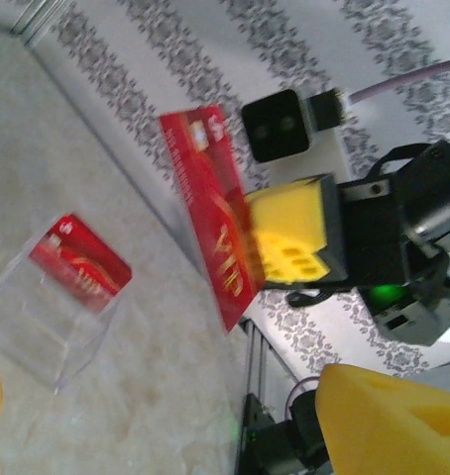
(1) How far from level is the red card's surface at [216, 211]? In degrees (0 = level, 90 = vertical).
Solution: 27°
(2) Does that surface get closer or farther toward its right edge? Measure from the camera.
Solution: Farther
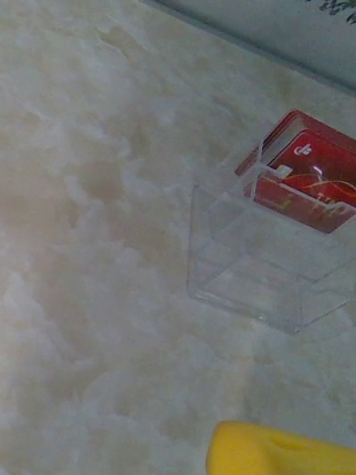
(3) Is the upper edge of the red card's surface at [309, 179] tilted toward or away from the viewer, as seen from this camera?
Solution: Toward the viewer
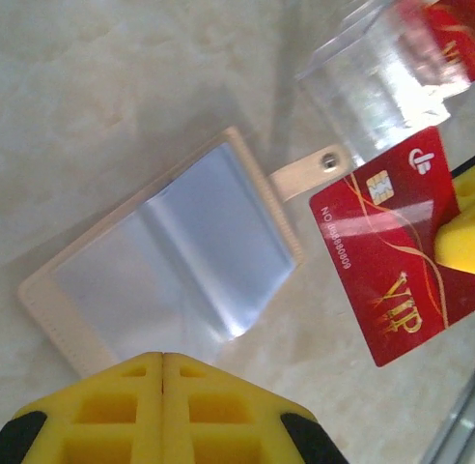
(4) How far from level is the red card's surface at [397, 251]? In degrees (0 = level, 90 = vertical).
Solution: 29°
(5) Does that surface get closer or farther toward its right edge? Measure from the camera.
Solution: Farther
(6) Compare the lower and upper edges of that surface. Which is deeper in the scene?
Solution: The lower edge
